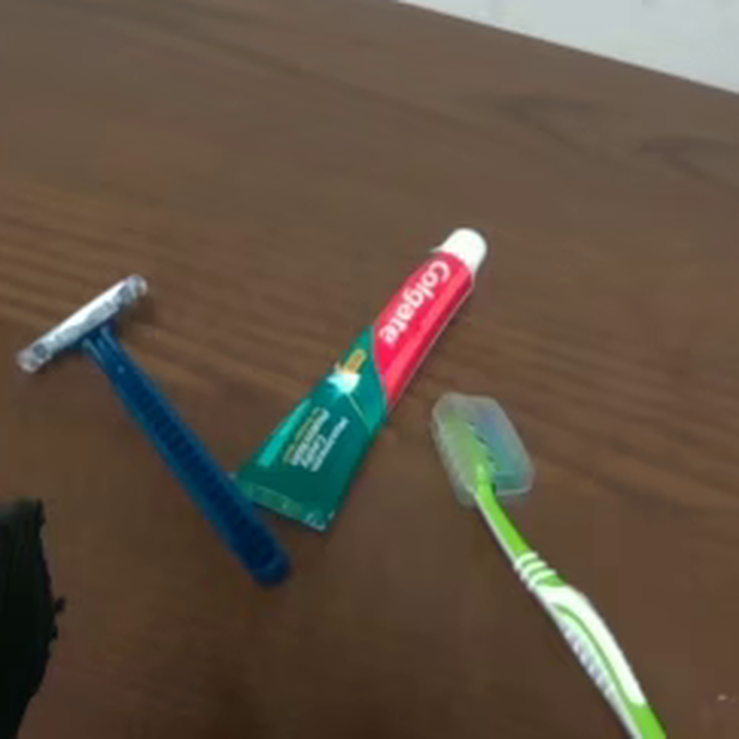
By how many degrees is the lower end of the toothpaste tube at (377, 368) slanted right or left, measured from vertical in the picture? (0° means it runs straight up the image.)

37° left

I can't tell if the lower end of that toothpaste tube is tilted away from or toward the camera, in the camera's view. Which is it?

toward

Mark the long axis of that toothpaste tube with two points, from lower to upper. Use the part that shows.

(270, 512) and (478, 234)

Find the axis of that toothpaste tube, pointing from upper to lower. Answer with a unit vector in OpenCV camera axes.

[-0.48, 0.64, -0.60]

